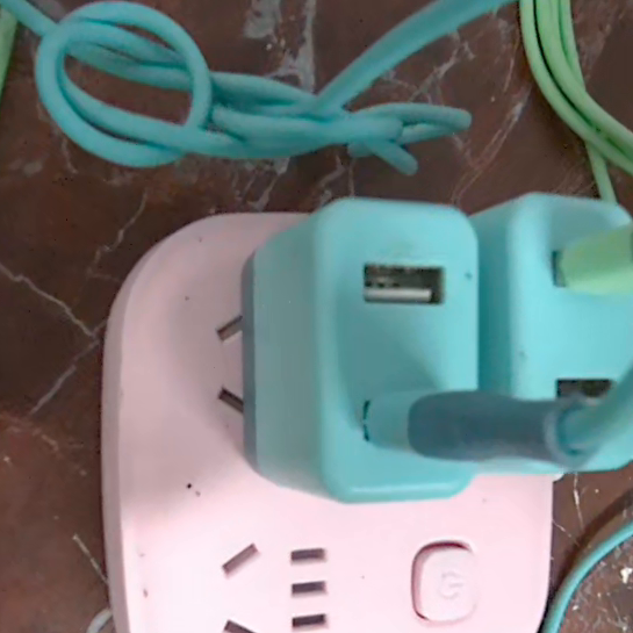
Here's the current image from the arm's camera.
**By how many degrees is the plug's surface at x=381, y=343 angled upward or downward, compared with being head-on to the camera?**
4° up.

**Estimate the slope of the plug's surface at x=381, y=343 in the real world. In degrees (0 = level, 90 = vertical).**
4°.

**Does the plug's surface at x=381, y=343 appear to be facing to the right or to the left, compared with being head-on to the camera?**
Right.

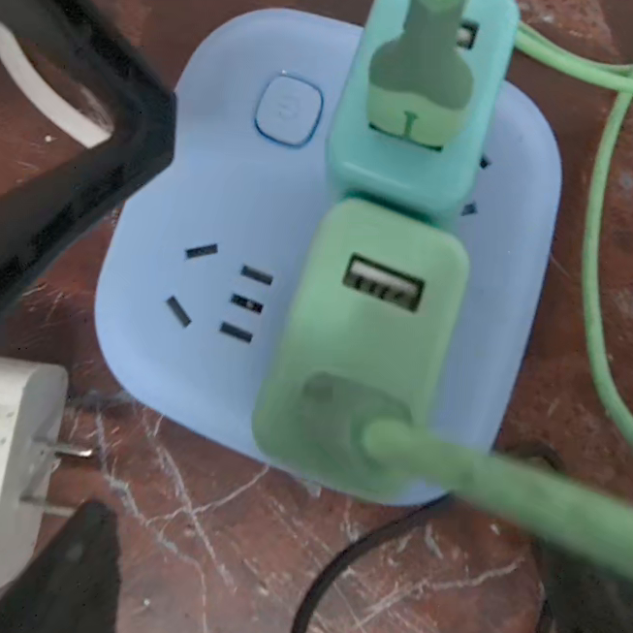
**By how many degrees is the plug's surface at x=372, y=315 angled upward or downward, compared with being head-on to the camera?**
2° up.

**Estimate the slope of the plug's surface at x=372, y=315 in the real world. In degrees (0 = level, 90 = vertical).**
0°.

